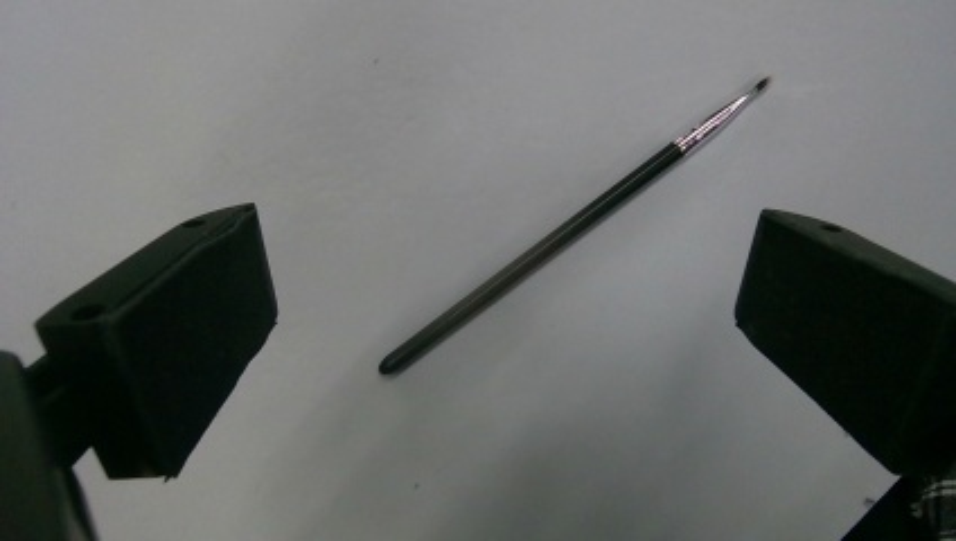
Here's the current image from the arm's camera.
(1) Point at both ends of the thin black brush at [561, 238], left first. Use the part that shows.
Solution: [380, 373] and [772, 80]
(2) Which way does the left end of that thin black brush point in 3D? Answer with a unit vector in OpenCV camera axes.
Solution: [-0.80, 0.60, -0.01]
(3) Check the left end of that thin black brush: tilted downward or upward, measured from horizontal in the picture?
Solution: Down.
